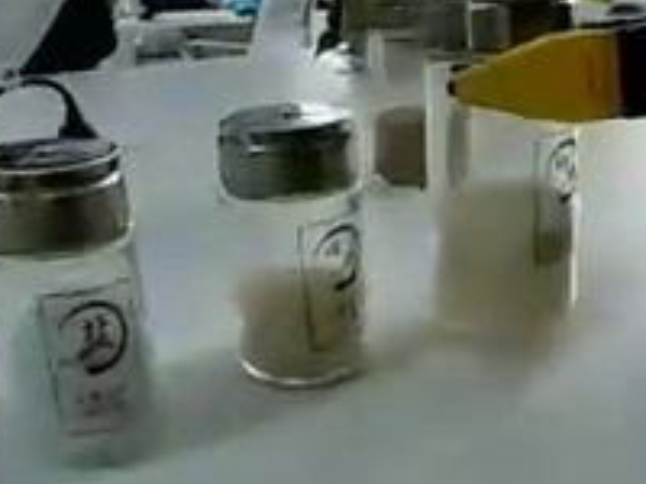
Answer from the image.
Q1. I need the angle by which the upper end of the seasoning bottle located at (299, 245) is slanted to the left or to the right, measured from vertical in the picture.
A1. To the left by 4 degrees.

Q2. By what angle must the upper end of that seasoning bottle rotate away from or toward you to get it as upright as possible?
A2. Turn it toward me by 5 degrees.

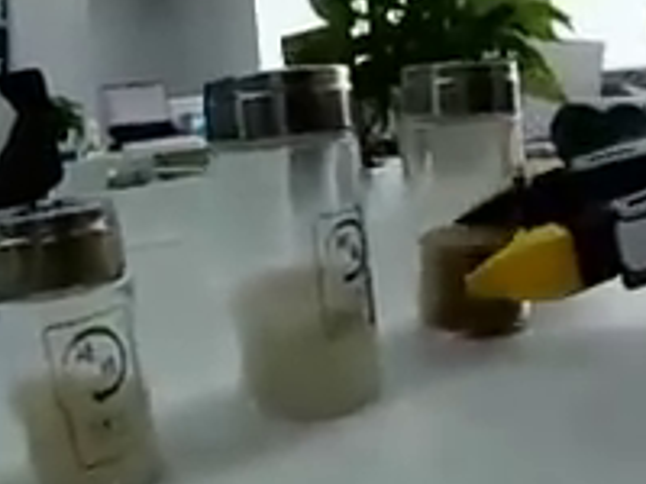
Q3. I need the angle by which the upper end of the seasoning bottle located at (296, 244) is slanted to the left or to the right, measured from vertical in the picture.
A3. To the left by 8 degrees.

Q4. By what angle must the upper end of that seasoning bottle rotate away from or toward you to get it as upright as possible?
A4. Turn it toward me by 1 degree.

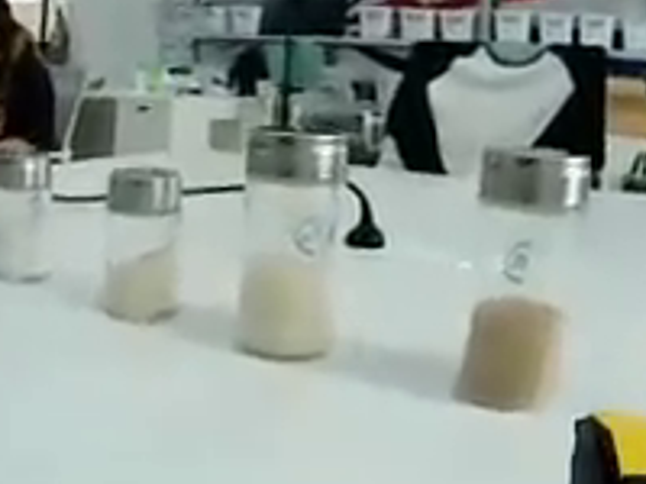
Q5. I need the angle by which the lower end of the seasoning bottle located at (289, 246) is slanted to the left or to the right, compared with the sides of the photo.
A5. To the left by 5 degrees.

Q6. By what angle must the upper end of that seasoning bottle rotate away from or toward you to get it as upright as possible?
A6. 0 degrees.

